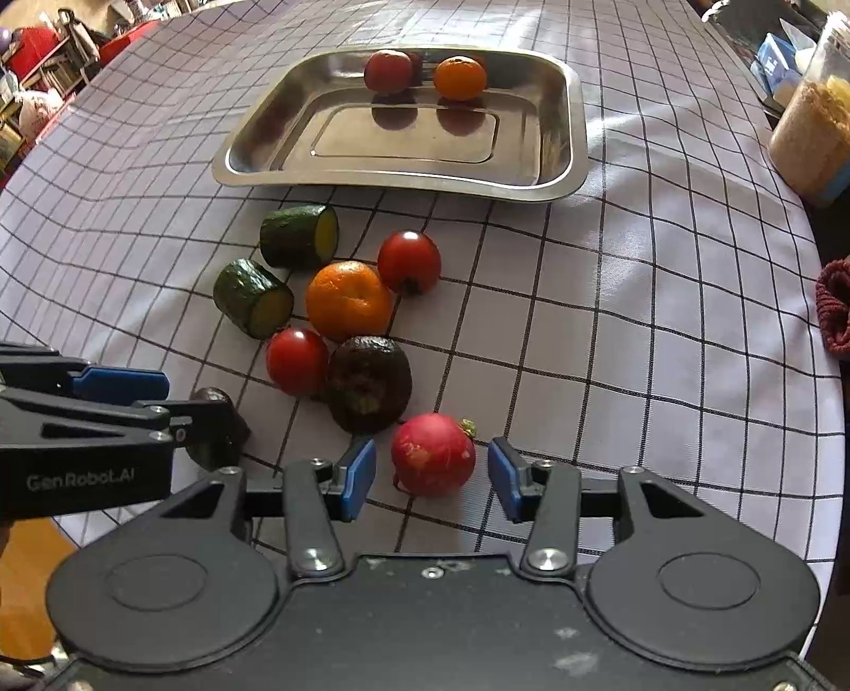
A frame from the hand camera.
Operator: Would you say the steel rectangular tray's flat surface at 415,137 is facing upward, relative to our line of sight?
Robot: yes
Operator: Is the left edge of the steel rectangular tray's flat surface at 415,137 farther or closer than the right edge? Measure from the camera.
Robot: farther
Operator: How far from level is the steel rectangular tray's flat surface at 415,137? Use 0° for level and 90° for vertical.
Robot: 1°
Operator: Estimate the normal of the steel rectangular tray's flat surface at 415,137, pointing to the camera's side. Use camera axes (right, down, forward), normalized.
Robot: x=-0.10, y=-0.35, z=-0.93
